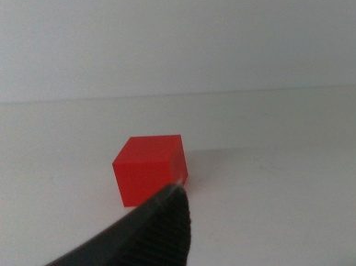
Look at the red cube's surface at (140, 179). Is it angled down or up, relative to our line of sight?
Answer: down
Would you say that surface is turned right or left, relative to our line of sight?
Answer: left
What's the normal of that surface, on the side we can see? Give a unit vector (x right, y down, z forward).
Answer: [-0.19, 0.50, -0.85]
